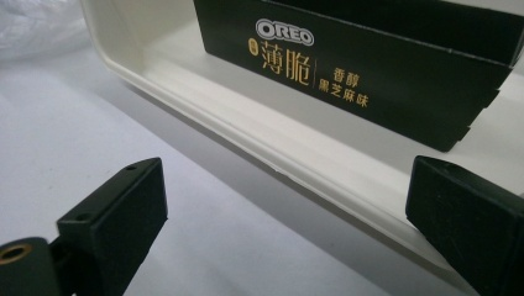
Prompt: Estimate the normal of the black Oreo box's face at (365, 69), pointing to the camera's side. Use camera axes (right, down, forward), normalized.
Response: [-0.61, 0.63, -0.48]

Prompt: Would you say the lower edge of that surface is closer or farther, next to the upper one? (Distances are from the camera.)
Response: farther

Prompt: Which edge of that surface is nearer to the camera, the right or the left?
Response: the right edge

